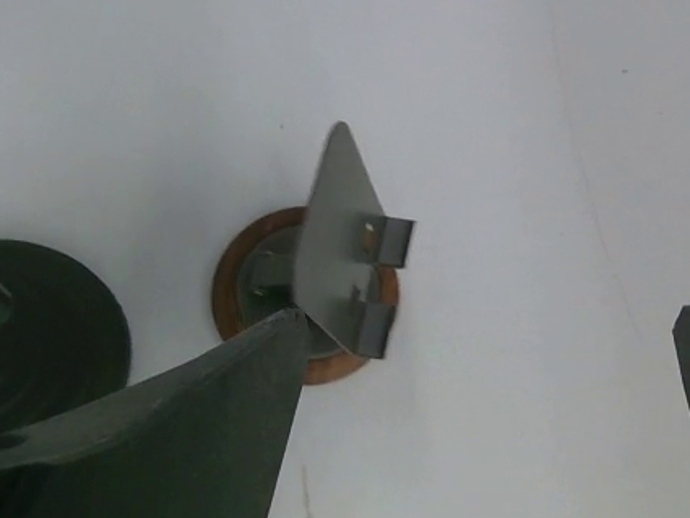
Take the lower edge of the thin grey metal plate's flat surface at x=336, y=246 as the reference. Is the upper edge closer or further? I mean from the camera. Closer
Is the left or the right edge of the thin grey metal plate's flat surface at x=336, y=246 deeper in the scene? The right edge
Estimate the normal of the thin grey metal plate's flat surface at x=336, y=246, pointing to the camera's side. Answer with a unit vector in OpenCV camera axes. x=0.95, y=0.15, z=-0.27
